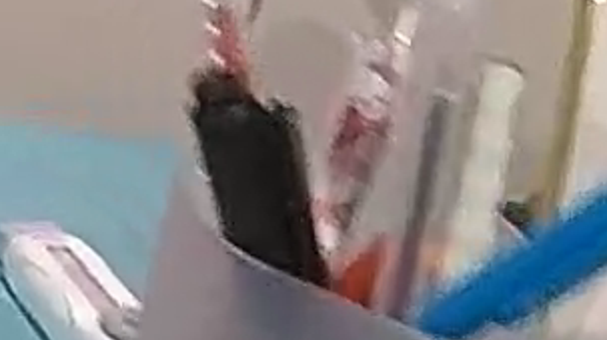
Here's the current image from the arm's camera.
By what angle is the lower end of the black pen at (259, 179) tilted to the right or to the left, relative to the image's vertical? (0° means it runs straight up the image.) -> 22° right
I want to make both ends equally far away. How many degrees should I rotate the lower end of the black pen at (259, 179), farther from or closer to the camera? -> turn it 33° closer to the camera
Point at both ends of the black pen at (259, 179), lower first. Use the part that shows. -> (303, 291) and (211, 69)
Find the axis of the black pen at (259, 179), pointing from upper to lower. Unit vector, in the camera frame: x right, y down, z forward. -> (0.29, 0.78, 0.55)
